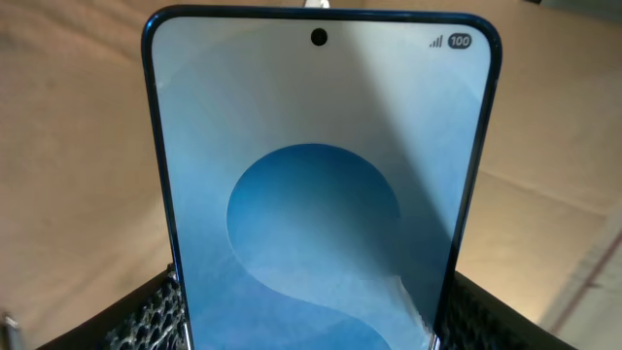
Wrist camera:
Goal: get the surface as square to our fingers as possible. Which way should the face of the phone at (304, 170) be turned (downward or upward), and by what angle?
Turn it 6 degrees downward
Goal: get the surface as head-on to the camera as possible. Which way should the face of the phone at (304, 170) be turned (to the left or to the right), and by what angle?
Turn it 2 degrees to the right
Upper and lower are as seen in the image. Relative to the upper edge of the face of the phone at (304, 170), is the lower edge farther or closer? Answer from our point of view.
Farther
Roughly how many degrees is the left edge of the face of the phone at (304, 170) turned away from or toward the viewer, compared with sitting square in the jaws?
1 degree away from the viewer
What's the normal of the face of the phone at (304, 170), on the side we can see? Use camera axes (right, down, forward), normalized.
[-0.02, 0.34, -0.94]
